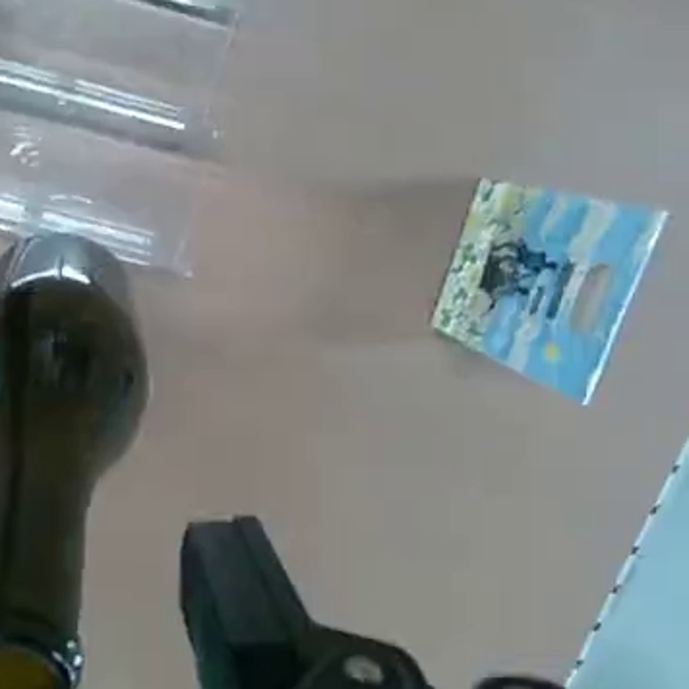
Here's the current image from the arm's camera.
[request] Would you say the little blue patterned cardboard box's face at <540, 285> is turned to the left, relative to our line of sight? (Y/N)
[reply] Y
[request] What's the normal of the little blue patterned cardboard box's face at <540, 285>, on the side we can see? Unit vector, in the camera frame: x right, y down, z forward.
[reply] x=-0.84, y=-0.18, z=-0.51
